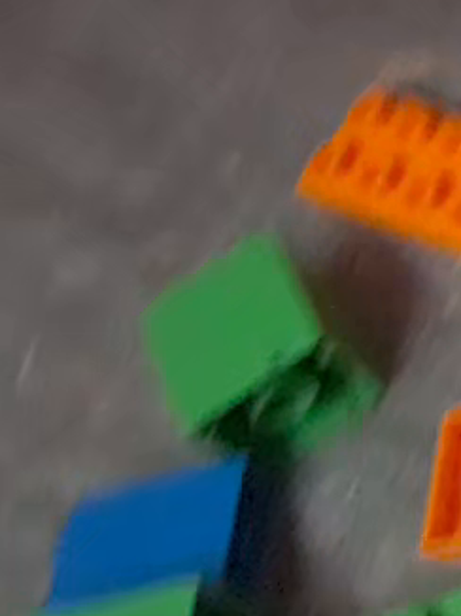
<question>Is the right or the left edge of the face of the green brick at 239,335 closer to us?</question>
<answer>The right edge.</answer>
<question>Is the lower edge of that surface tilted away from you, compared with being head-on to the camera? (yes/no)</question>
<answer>No.</answer>
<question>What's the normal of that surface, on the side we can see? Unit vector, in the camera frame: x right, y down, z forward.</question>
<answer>x=-0.54, y=-0.47, z=-0.69</answer>
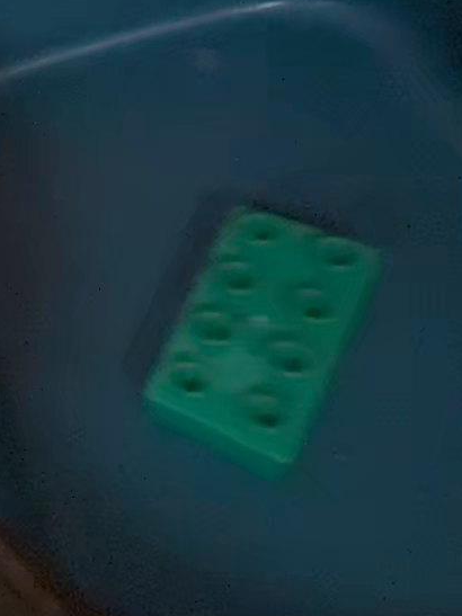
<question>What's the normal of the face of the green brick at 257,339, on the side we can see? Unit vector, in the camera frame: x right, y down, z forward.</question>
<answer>x=0.09, y=-0.40, z=-0.91</answer>
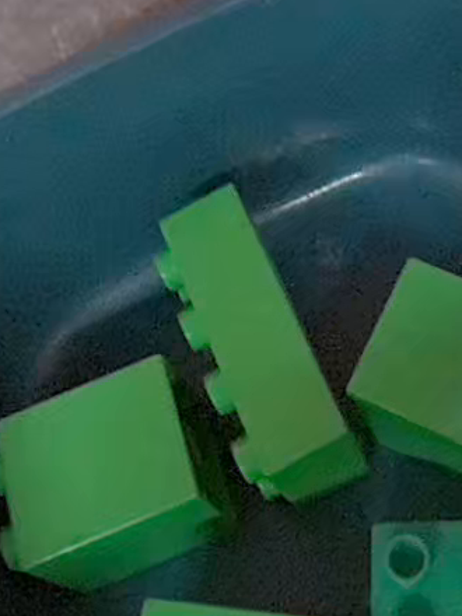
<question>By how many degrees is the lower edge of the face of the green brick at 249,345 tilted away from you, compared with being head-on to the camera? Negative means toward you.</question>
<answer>-22</answer>
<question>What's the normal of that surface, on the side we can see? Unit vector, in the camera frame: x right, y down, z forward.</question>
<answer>x=-0.24, y=-0.39, z=-0.89</answer>
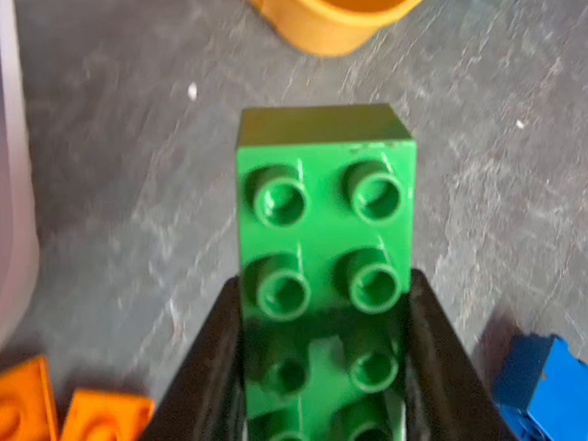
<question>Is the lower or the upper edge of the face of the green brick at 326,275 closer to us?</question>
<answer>The upper edge.</answer>
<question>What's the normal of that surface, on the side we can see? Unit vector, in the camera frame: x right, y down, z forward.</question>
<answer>x=0.03, y=0.49, z=-0.87</answer>
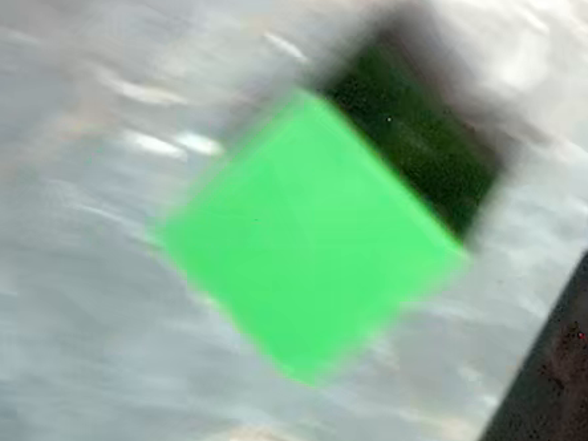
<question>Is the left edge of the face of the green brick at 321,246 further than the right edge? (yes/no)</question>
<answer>Yes.</answer>
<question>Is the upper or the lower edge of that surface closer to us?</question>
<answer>The upper edge.</answer>
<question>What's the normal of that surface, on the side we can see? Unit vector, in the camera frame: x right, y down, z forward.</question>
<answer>x=-0.49, y=0.57, z=-0.66</answer>
